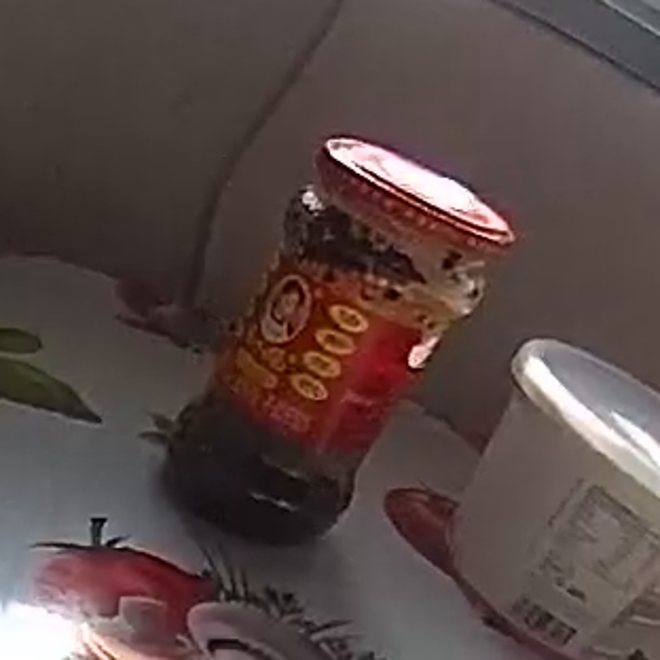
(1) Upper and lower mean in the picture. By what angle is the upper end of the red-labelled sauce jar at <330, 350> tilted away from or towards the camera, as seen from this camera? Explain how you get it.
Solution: Ends: upper <434, 170>; lower <229, 534>
Axis, lower to upper (right, down, forward): (0.45, -0.84, -0.31)
Result: towards the camera by 19°
